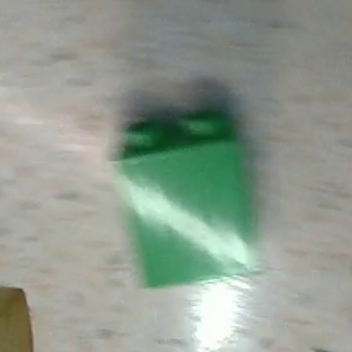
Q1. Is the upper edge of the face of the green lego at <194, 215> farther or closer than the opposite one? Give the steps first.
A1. Normal (right, down, forward): x=-0.02, y=0.40, z=-0.91
Result: Closer.

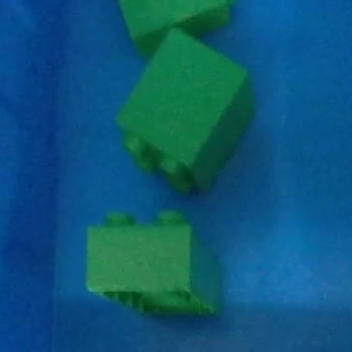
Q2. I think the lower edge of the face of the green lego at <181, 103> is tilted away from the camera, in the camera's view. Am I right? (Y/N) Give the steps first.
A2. Normal (right, down, forward): x=-0.22, y=-0.32, z=-0.92
Result: N

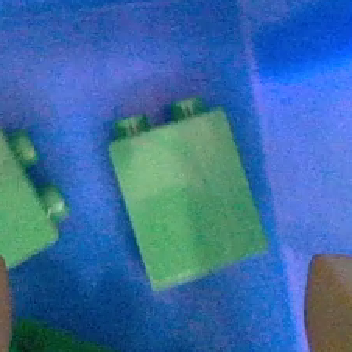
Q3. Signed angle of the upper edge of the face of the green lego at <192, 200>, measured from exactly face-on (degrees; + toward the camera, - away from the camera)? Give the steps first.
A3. Normal (right, down, forward): x=0.14, y=0.07, z=-0.99
Result: 6

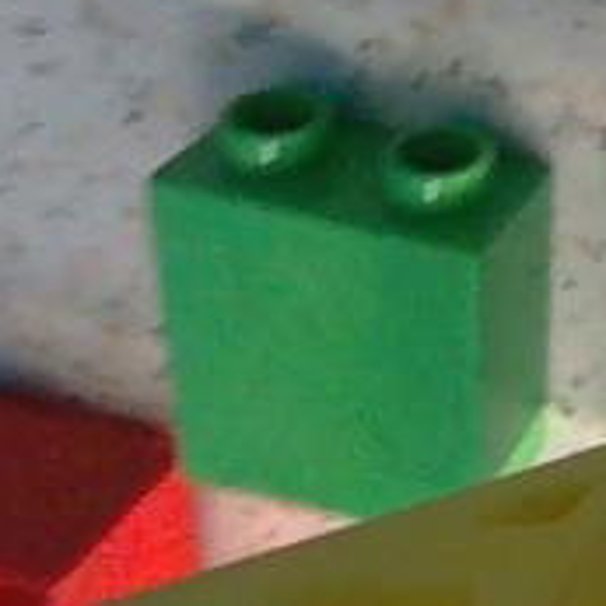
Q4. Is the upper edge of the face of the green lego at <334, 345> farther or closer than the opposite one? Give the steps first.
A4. Normal (right, down, forward): x=-0.51, y=0.58, z=-0.64
Result: Closer.

